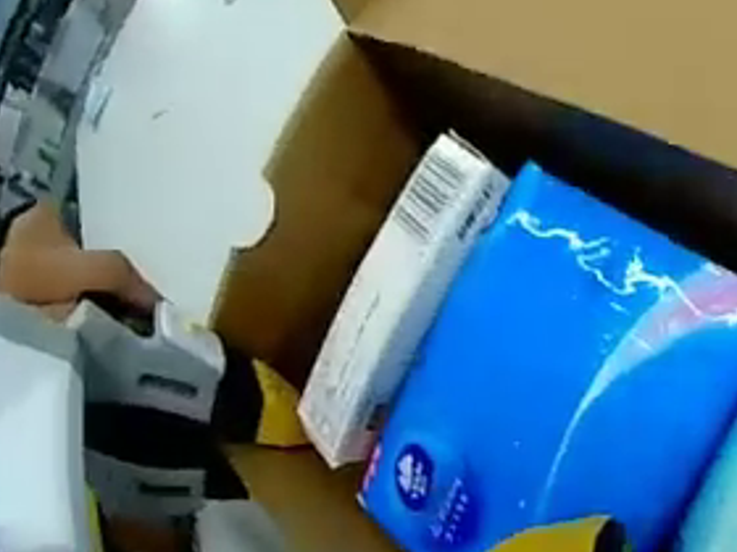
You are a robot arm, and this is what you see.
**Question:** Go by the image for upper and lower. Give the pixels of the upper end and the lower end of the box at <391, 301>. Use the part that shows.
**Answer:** <476, 150> and <326, 462>

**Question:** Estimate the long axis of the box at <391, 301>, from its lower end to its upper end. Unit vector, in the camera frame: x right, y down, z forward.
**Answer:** x=0.47, y=-0.86, z=-0.19

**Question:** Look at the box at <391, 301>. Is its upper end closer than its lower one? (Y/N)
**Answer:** Y

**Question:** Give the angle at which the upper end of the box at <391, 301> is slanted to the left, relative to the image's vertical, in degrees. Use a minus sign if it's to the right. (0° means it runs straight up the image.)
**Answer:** -26

